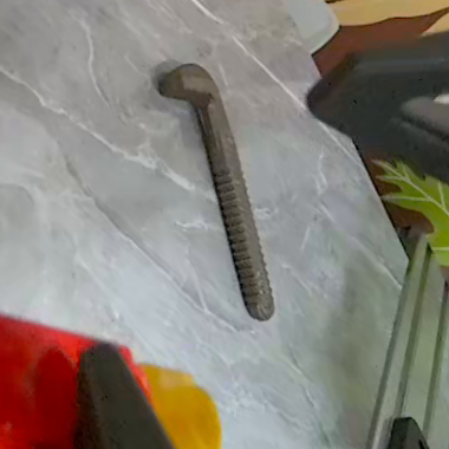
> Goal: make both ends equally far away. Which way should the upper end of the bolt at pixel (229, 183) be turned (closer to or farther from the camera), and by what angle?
Turn it closer to the camera by 3°
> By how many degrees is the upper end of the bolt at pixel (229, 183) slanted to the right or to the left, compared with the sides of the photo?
Left by 14°
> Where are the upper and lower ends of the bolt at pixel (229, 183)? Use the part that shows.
(197, 59) and (263, 320)
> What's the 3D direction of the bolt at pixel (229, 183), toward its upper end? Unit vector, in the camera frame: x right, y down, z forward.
x=-0.21, y=-0.98, z=0.01
